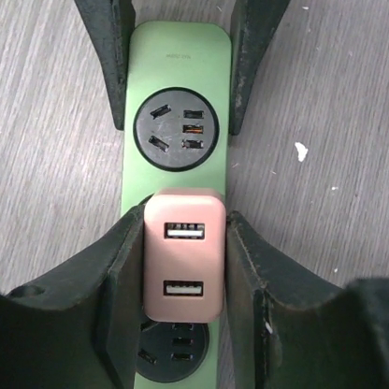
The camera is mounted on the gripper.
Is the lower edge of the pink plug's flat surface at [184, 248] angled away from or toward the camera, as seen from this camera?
Away.
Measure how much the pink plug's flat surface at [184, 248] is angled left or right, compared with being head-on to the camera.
Left by 1°.
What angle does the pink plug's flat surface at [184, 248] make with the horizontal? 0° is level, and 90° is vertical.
6°.
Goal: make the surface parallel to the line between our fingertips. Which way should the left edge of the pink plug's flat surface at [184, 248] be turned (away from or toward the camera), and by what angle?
0°.
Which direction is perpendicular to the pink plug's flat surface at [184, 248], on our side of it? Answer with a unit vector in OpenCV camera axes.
[0.01, 0.09, -1.00]
